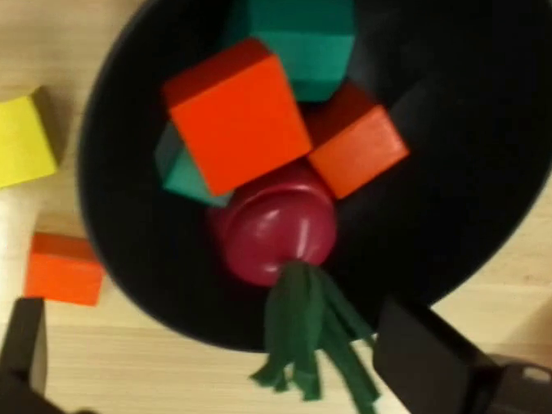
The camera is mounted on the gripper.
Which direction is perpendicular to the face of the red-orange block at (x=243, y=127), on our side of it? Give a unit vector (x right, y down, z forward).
[0.30, 0.46, -0.83]
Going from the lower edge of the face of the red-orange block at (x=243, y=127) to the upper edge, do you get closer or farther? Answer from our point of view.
closer
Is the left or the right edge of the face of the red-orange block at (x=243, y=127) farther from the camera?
the right edge
